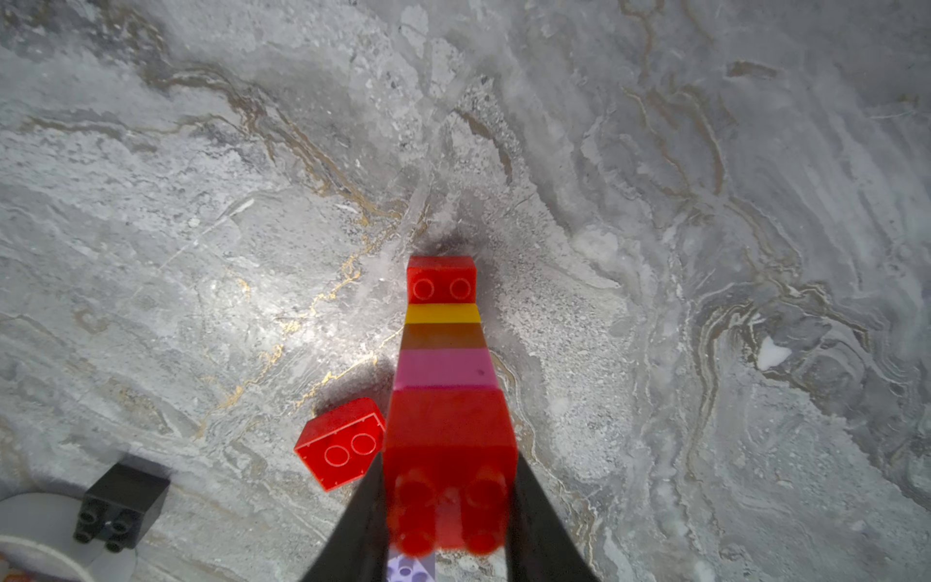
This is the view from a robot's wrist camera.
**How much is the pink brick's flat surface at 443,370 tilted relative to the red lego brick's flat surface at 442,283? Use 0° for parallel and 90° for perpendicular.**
77°

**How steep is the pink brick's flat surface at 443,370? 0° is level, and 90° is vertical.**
86°

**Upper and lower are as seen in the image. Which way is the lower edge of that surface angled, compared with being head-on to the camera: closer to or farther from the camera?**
closer to the camera

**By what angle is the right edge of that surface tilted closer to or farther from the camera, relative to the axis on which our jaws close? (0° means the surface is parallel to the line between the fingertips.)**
1° farther from the camera

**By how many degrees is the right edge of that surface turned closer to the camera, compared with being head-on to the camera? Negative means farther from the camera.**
-1

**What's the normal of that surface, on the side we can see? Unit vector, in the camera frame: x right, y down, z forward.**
(0.04, -0.91, -0.41)

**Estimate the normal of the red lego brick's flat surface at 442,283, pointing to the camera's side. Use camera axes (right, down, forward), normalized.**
(0.14, 0.20, -0.97)

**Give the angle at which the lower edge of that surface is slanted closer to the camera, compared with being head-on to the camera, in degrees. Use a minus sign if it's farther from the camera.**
-10

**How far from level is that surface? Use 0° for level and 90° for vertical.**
10°

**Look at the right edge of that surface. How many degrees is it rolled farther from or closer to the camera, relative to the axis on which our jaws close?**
6° farther from the camera

